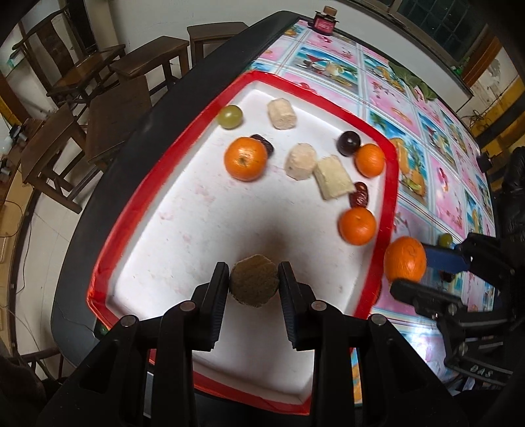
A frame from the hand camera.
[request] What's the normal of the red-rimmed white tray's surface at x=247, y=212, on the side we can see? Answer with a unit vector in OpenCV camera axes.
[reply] (0.16, -0.31, -0.94)
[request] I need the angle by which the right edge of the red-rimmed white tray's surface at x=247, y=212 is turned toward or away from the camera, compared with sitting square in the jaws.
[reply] Away by 6 deg.
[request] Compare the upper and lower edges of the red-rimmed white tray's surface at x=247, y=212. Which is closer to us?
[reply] Lower.
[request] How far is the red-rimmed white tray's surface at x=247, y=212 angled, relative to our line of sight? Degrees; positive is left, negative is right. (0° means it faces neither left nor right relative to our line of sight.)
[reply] -6
